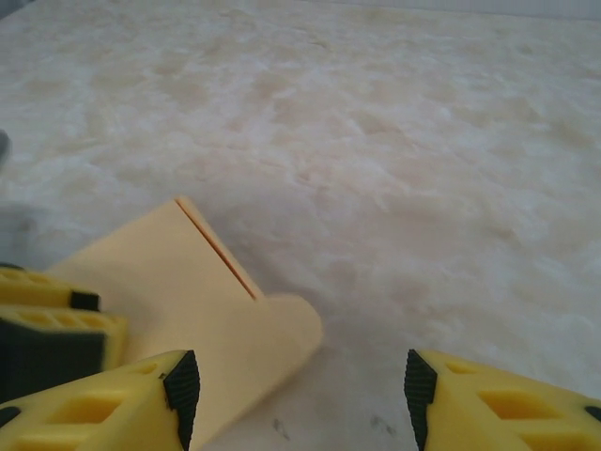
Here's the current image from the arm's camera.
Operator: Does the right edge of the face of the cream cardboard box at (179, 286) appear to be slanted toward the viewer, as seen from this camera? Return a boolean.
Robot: True
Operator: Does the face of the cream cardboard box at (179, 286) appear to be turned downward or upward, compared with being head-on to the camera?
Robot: Up
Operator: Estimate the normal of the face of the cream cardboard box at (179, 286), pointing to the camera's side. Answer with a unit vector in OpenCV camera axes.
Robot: (-0.13, -0.58, -0.80)
